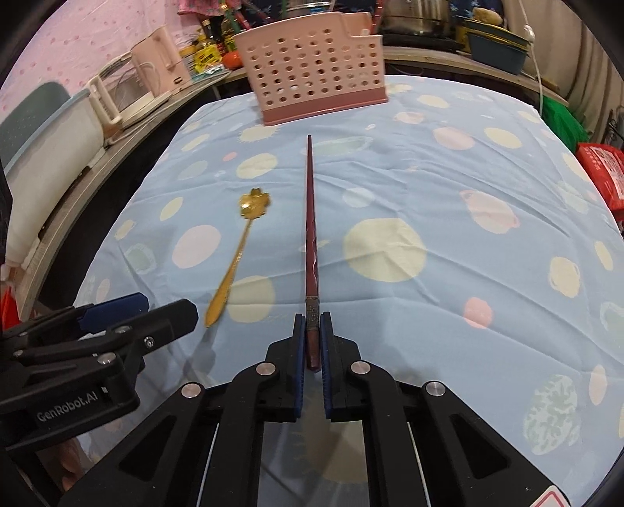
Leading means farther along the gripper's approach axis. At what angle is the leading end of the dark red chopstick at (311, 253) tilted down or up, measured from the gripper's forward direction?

up by 40°

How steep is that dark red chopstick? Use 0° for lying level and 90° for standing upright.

1°

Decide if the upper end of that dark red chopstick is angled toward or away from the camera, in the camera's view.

away from the camera

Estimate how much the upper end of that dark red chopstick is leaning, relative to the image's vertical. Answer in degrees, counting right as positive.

-1

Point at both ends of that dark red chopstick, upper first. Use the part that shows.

(309, 135) and (313, 371)

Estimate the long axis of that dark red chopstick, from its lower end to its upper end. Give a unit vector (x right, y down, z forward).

[-0.02, -0.80, 0.60]

